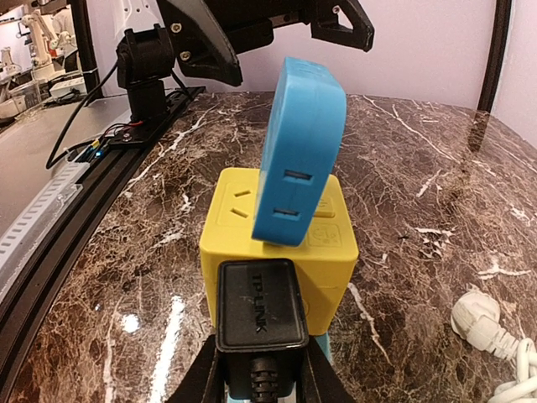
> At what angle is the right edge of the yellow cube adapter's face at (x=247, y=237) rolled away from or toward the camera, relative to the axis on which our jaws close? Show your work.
Normal (right, down, forward): x=0.06, y=-0.78, z=-0.62
Line between the fingertips: x=1.00, y=-0.01, z=0.02
Result: 3° away
